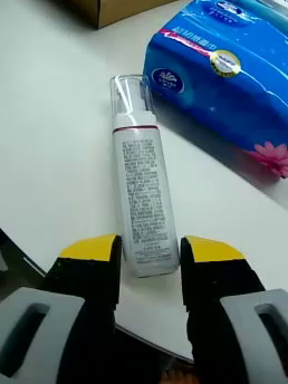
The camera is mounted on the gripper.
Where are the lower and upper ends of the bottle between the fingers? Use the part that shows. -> (x=156, y=275) and (x=127, y=74)
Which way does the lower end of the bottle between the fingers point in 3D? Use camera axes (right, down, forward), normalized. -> (0.14, 0.98, -0.16)
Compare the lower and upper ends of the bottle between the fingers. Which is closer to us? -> Lower
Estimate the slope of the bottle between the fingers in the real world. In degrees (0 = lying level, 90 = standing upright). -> 1°
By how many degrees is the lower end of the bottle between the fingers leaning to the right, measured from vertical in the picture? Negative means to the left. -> 8
